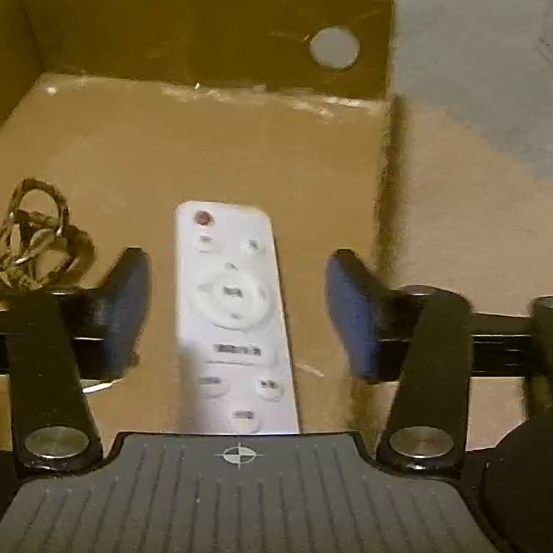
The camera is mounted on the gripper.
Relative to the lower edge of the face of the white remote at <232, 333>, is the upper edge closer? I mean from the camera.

nope

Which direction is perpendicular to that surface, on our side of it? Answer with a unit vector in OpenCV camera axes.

[-0.06, -0.65, -0.76]

